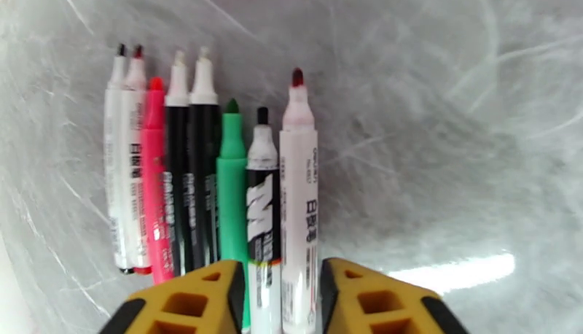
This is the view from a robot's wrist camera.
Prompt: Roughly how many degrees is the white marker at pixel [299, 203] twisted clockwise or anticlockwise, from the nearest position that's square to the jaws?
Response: 1° anticlockwise

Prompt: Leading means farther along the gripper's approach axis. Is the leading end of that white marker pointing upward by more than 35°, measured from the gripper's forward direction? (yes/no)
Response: yes

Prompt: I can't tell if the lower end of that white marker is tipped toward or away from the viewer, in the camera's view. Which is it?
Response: away

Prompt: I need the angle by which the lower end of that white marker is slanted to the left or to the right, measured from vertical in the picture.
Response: 1° right

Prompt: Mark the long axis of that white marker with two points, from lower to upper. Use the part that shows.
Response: [299, 333] and [296, 68]

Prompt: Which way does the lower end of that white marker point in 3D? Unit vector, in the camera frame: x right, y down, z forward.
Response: [0.02, 1.00, 0.10]

